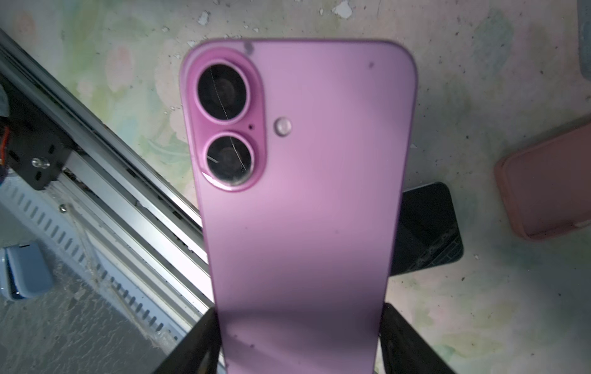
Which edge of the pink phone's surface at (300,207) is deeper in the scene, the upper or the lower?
Lower.

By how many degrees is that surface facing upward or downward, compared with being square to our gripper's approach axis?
Up by 9°.

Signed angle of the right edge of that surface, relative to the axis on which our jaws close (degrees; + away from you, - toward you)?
0

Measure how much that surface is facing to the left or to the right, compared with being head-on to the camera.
Right by 2°.

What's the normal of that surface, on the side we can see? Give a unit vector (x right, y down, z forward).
(0.01, 0.27, -0.96)

